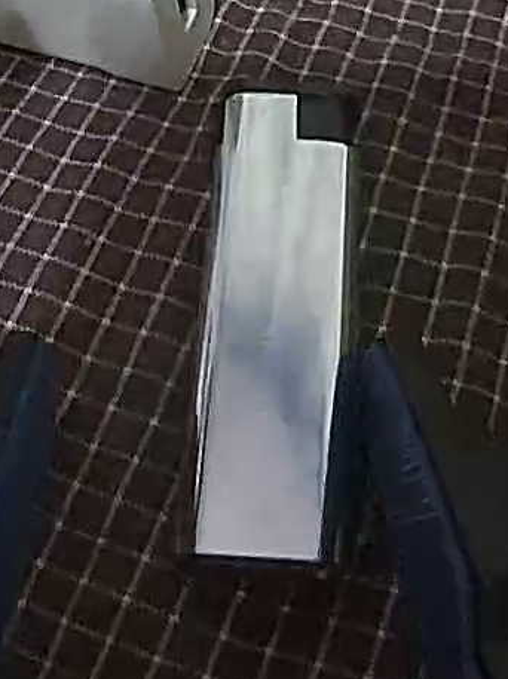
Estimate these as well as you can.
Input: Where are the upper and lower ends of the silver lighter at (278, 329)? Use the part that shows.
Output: (283, 93) and (269, 563)
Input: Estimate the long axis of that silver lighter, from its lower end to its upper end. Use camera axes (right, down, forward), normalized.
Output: x=0.04, y=-0.92, z=0.40
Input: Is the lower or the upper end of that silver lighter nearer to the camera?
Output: The lower end
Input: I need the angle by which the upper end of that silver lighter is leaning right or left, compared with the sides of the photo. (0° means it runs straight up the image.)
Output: 2° right
